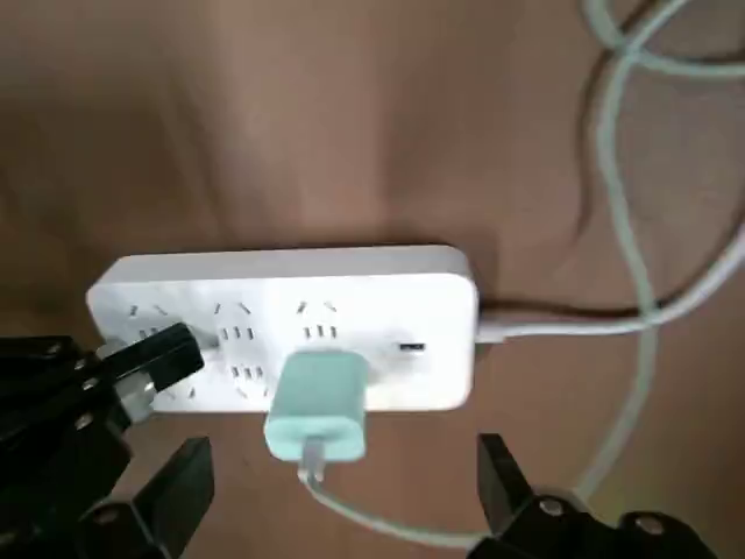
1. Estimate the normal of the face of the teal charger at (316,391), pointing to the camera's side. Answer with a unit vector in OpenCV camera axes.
x=-0.03, y=-0.83, z=-0.55
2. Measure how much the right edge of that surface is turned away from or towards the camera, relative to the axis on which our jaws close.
Towards by 1°
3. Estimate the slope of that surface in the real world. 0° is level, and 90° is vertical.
88°
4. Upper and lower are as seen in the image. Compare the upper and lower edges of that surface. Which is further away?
Upper
